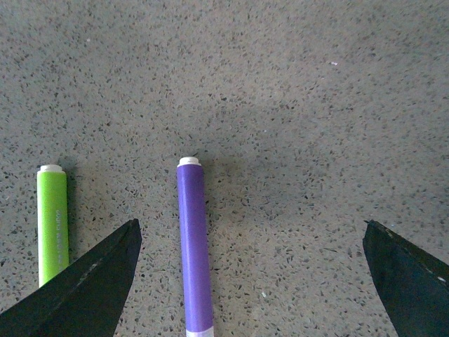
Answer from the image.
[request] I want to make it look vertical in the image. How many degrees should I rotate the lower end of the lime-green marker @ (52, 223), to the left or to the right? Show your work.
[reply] Ends: lower (54, 283); upper (51, 165)
Result: Turn it 2° to the left.
